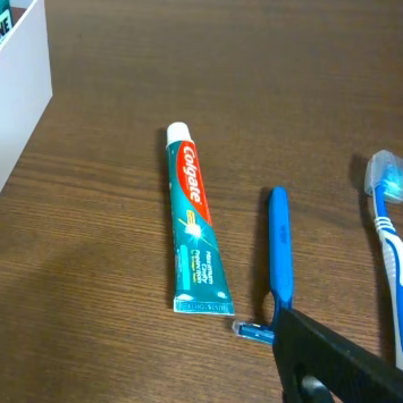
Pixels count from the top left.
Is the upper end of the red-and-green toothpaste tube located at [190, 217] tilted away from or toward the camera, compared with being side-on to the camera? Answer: Away
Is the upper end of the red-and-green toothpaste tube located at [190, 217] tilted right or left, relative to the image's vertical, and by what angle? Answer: 8° left
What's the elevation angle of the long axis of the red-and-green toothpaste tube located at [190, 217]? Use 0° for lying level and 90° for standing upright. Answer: 6°
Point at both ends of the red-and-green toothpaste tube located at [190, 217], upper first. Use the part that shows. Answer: [176, 122] and [205, 316]
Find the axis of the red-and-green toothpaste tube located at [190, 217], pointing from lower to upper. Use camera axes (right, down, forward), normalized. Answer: (-0.14, -0.85, 0.51)
